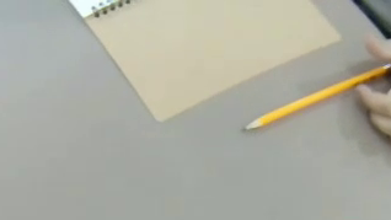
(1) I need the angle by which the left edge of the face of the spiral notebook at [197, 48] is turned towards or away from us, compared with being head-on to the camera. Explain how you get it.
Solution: Normal (right, down, forward): (0.06, -0.47, -0.88)
Result: towards us by 5 deg
